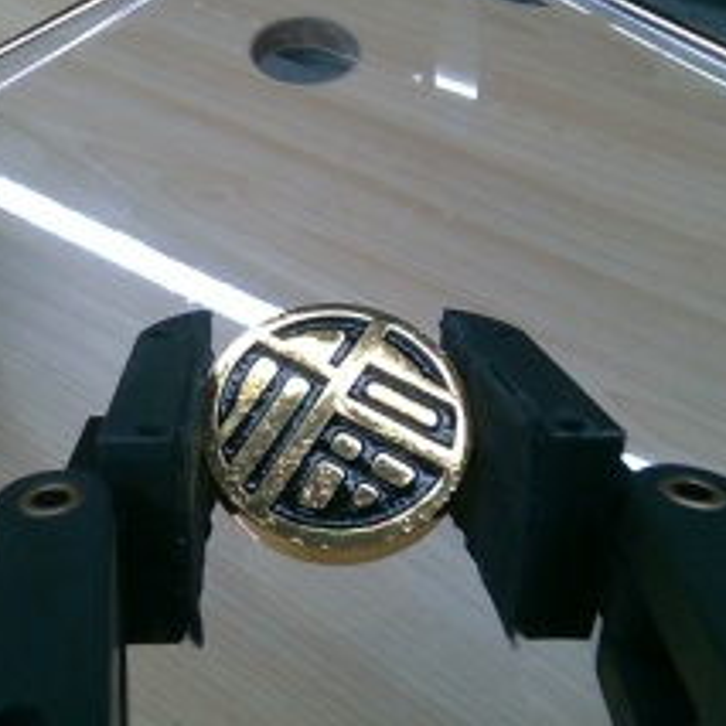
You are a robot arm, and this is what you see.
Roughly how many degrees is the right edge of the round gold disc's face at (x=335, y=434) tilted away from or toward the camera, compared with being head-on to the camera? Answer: Away by 1 degree.
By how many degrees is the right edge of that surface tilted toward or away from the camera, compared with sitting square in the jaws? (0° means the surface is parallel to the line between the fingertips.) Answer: Toward by 5 degrees.
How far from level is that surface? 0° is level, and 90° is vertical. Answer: 7 degrees.
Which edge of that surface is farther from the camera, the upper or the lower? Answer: Upper.
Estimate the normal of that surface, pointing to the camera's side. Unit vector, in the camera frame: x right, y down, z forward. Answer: x=0.04, y=-0.43, z=-0.90
